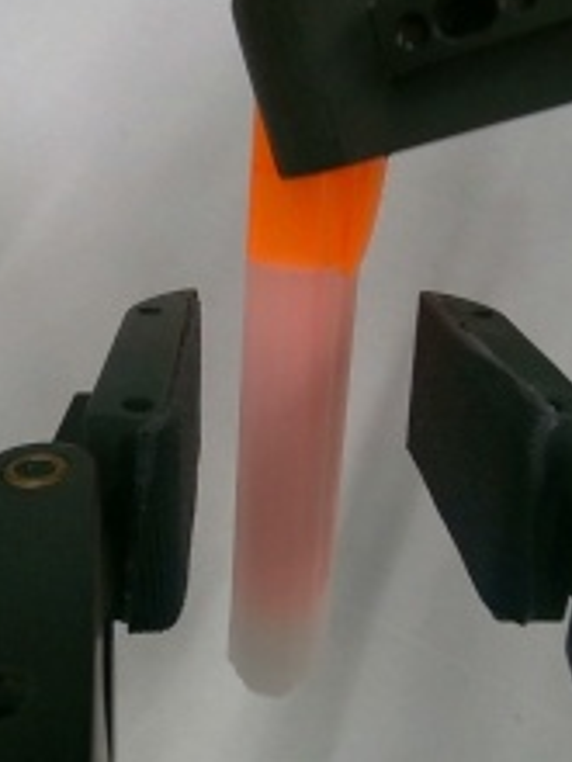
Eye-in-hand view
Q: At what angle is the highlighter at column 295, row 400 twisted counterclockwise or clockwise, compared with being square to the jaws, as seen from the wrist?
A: clockwise by 3°
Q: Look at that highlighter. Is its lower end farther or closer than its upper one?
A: farther
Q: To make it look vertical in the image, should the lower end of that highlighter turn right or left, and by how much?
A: turn it right by 5°
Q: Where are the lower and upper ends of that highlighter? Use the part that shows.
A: column 271, row 693 and column 318, row 120
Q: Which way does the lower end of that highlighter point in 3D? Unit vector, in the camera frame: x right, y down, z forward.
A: [-0.07, 0.92, 0.39]
